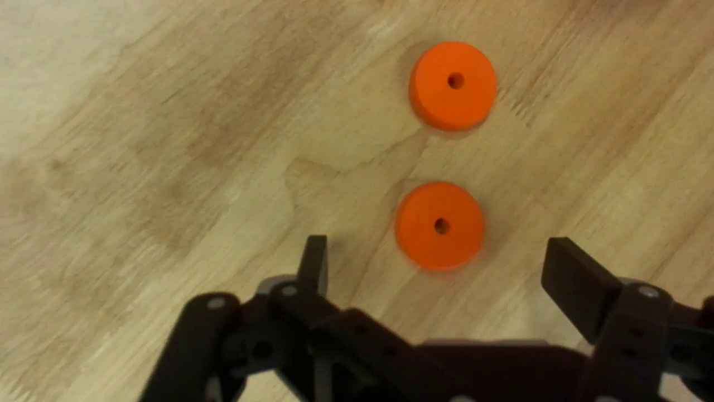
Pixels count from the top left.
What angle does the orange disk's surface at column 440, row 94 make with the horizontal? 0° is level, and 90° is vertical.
0 degrees

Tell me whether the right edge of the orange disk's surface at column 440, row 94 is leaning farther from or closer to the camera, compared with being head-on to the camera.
Farther

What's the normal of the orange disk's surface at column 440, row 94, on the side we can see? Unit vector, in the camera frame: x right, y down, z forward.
[0.10, -0.06, -0.99]

